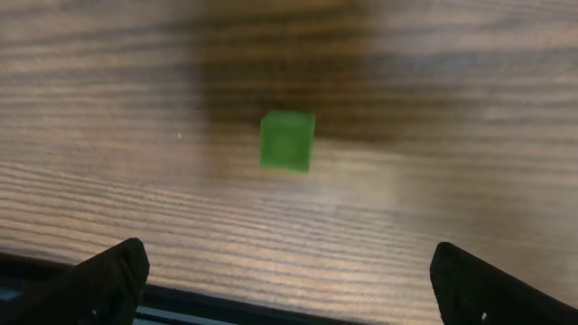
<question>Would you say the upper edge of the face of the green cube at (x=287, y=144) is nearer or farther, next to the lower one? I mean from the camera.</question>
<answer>Nearer.</answer>
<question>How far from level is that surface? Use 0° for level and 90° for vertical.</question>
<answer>4 degrees.</answer>
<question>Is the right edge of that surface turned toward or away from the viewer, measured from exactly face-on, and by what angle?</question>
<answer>7 degrees toward.</answer>
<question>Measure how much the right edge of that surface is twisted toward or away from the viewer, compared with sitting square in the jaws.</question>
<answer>6 degrees toward.</answer>
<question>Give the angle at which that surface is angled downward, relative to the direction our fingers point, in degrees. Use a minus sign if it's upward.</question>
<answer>-12</answer>
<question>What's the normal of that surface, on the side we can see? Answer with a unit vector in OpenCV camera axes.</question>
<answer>x=-0.12, y=0.26, z=-0.96</answer>
